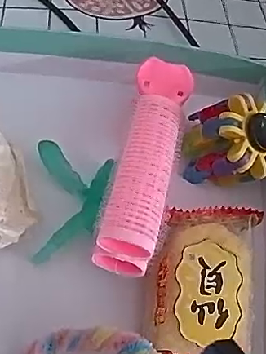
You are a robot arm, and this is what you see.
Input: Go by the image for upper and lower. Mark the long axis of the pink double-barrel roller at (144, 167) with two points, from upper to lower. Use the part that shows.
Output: (168, 61) and (115, 273)
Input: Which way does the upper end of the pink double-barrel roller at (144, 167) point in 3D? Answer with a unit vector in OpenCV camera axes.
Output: x=0.20, y=-0.73, z=0.65
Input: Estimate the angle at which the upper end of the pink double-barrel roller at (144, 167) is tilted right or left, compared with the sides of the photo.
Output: right by 14 degrees
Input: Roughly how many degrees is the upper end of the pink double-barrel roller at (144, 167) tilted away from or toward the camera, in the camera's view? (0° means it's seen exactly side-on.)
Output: away by 45 degrees
